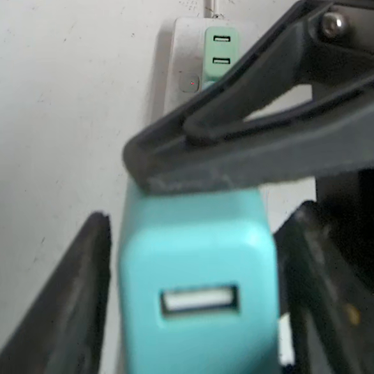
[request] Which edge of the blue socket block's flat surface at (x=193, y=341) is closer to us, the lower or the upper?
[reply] upper
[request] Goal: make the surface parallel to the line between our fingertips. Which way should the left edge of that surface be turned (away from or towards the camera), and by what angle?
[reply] turn it away from the camera by 1°
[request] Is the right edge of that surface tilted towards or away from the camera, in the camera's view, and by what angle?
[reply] away by 2°
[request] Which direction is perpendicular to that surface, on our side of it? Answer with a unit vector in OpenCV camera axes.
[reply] (0.00, 0.49, -0.87)
